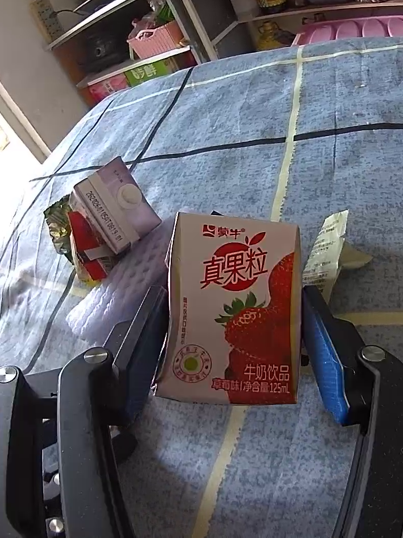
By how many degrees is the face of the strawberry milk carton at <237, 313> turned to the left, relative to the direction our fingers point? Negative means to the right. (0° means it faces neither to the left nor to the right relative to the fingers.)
-9
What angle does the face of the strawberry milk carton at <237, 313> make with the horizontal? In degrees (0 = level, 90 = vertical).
31 degrees.
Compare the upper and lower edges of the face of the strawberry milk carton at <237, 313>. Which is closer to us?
The lower edge.
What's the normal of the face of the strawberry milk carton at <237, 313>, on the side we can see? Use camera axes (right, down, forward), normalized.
(0.04, -0.30, -0.95)
